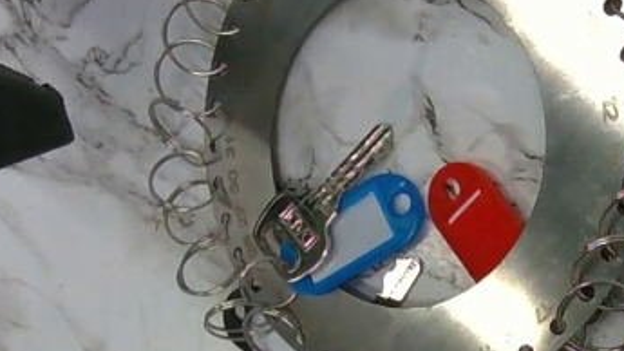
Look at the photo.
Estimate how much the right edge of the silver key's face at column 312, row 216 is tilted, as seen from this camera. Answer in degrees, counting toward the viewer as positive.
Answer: 35
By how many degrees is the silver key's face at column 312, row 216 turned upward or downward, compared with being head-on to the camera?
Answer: up by 8°
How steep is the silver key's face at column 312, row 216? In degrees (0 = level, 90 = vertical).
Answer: 10°
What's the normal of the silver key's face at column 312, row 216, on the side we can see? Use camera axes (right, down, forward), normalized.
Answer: (-0.57, -0.15, -0.81)
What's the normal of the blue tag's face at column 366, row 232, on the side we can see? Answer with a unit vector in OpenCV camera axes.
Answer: (-0.59, -0.13, -0.80)
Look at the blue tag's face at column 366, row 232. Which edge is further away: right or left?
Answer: left
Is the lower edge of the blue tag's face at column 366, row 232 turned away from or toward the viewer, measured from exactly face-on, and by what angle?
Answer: toward by 4°
